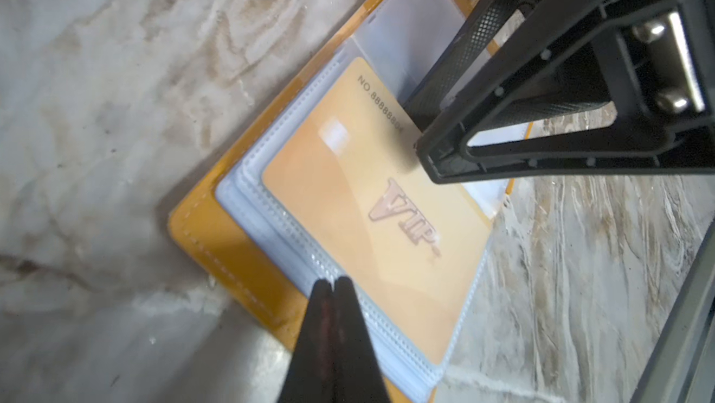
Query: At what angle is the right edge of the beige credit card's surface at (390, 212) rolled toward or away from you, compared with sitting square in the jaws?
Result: Away by 29 deg.
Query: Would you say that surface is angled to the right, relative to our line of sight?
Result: Yes.
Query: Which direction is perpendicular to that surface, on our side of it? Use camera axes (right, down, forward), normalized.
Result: (0.56, -0.02, -0.83)
